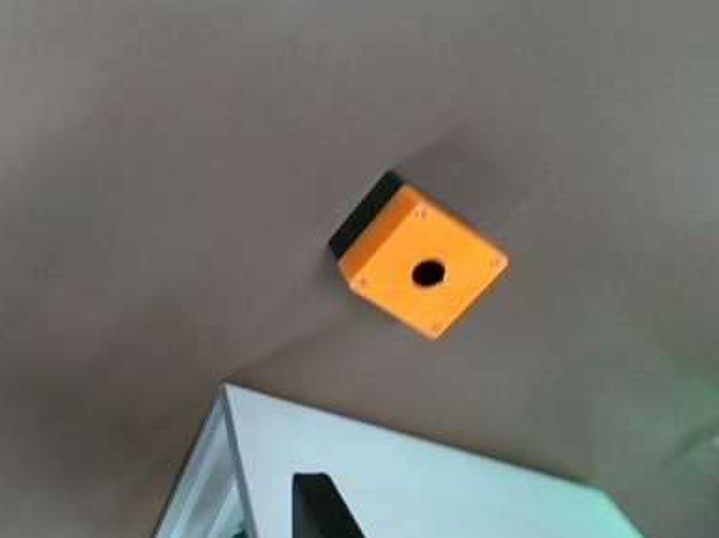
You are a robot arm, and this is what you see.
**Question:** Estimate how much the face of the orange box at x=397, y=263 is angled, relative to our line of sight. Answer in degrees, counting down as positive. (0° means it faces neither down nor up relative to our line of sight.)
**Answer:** 27

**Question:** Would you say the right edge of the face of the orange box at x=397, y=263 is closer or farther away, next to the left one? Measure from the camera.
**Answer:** Farther away

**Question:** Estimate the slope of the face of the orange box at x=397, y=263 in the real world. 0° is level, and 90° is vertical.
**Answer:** 0 degrees

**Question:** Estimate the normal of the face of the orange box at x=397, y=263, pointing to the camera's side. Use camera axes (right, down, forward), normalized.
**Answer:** [0.26, 0.45, -0.86]

